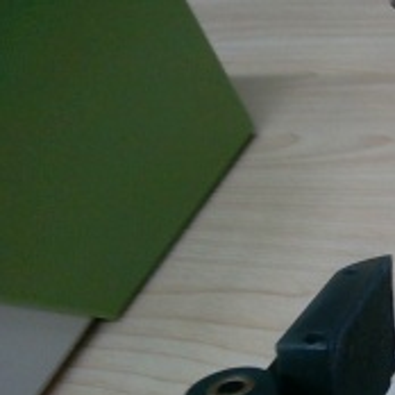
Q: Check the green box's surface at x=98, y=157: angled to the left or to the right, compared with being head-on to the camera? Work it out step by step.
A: Normal (right, down, forward): [0.75, 0.00, -0.66]
Result: to the right
